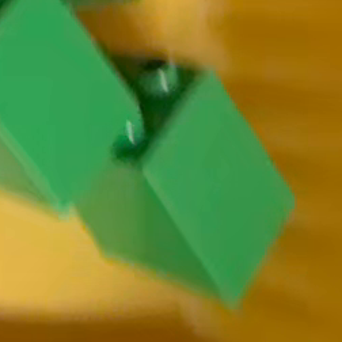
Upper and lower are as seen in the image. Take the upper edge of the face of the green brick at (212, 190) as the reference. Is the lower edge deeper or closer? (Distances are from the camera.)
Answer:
deeper
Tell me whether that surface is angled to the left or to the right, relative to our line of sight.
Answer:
right
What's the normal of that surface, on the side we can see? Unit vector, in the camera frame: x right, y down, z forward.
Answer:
(0.79, 0.16, -0.59)
